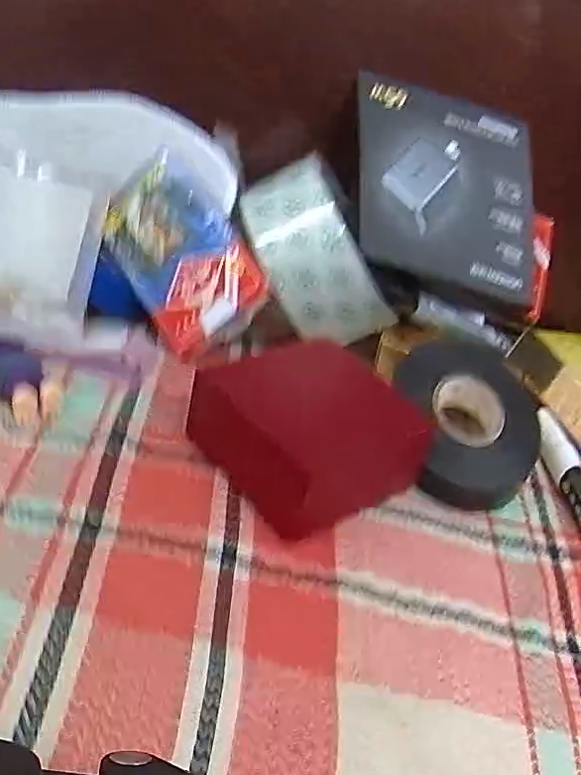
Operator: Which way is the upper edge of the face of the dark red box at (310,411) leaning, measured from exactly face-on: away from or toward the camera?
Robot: away
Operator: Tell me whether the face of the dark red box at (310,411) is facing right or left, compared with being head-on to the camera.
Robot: right
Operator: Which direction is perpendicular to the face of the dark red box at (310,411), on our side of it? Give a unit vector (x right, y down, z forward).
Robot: [0.23, -0.82, -0.52]
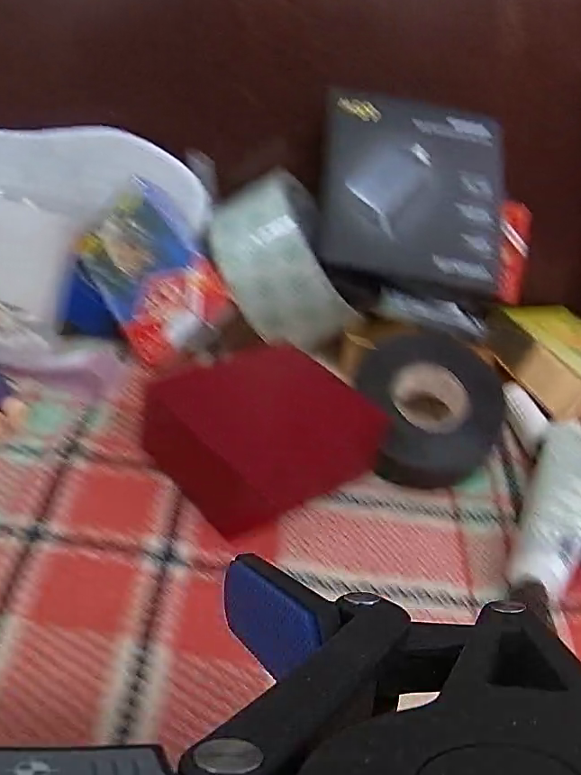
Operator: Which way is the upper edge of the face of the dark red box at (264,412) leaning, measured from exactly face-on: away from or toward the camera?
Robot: away
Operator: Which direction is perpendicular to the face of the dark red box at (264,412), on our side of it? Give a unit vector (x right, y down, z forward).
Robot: [0.16, -0.82, -0.54]
